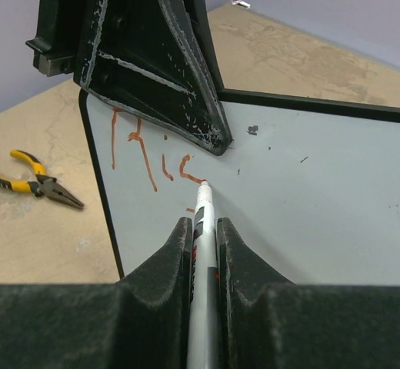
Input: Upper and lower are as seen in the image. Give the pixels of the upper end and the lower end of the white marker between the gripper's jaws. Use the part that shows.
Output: (204, 181) and (203, 368)
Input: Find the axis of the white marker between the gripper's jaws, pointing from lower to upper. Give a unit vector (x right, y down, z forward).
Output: (0.02, -0.37, 0.93)
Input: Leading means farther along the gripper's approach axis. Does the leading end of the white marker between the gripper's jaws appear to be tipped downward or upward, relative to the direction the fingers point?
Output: Down.
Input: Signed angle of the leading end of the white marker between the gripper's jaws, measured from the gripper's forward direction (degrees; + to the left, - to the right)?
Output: 0
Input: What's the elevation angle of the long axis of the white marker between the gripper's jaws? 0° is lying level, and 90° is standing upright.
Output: 29°.
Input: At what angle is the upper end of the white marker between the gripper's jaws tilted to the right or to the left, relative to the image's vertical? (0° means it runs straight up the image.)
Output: 0°.
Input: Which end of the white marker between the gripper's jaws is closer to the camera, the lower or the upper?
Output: Lower.
